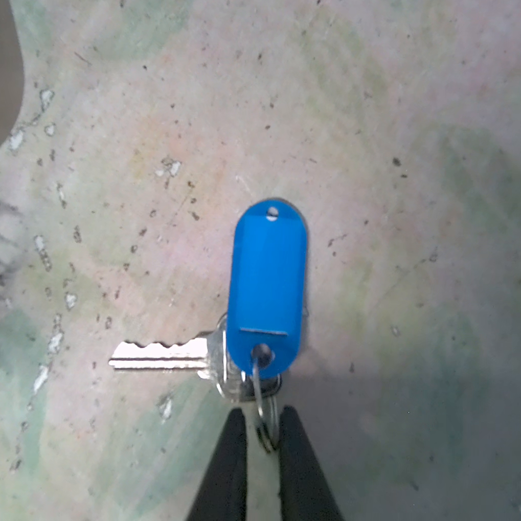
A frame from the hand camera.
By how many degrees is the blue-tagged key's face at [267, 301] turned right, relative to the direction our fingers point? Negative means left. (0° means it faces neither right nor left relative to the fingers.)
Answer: 1
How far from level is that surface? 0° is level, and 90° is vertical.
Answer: 5°.
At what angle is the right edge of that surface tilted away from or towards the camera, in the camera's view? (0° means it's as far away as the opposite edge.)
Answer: Away from the camera by 3°.
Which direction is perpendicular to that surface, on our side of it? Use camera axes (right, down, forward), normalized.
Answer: [0.04, 0.02, -1.00]
